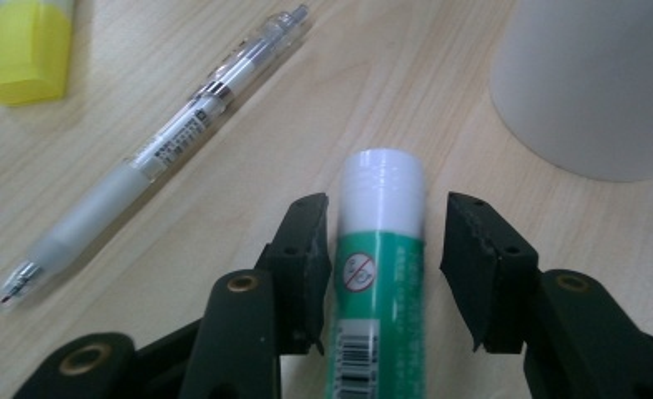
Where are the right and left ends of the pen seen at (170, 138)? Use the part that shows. (305, 6) and (2, 304)
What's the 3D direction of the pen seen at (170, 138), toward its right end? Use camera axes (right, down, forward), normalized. (0.56, -0.77, 0.31)
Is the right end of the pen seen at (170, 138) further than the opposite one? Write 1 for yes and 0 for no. 1
